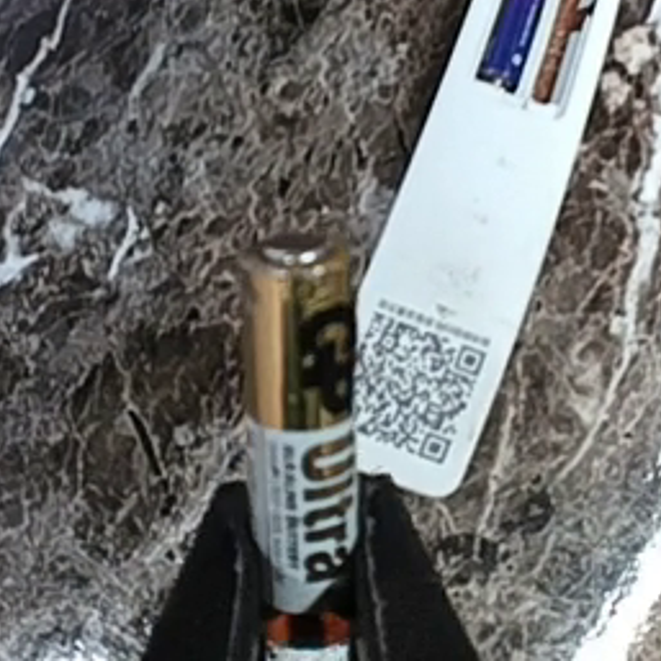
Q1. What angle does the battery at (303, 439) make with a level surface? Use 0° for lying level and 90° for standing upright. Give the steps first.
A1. Ends: lower (313, 643); upper (293, 234)
Axis, upper to lower (right, down, forward): [0.03, 0.88, 0.47]
Up: [-0.08, -0.17, -0.98]
Result: 38°

